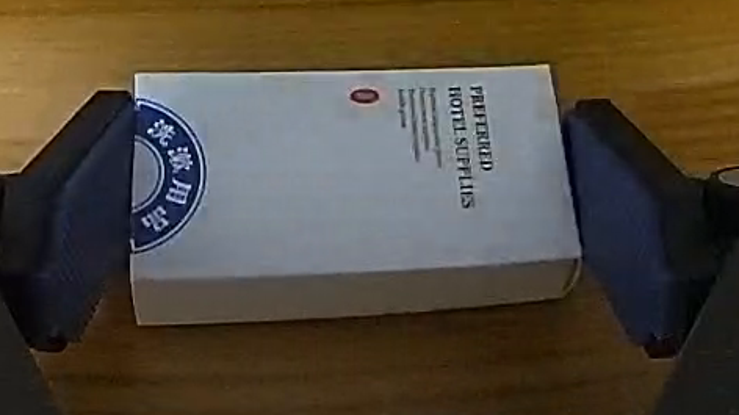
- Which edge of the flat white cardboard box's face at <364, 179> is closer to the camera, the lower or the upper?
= the lower edge
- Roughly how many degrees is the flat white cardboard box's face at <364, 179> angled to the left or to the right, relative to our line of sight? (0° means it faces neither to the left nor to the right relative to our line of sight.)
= to the right by 5°
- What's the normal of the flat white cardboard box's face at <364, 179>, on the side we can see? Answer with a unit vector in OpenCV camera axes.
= x=0.09, y=-0.29, z=-0.95
